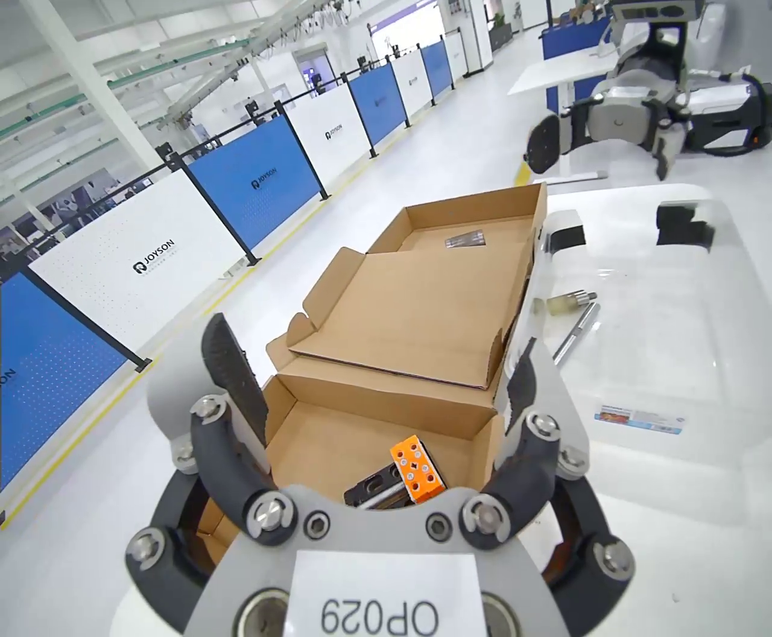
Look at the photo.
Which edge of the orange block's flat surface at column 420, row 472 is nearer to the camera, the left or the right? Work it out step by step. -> Normal (right, down, forward): x=-0.36, y=-0.72, z=-0.59
Result: the right edge
